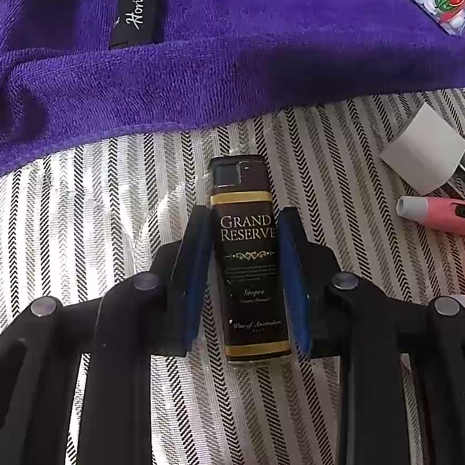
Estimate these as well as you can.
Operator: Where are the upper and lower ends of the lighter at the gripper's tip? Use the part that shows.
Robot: x=237, y=155 and x=258, y=363
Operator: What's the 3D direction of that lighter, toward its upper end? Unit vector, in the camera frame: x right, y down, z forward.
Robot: [-0.09, -0.98, 0.16]
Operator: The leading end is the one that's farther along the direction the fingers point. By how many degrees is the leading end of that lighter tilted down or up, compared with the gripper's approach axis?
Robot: up by 48 degrees
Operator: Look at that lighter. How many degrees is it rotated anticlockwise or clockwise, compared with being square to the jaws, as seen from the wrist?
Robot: anticlockwise by 7 degrees
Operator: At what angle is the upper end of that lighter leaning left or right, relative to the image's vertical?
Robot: left by 6 degrees
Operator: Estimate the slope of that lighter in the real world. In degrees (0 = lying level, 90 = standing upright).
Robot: 1 degree
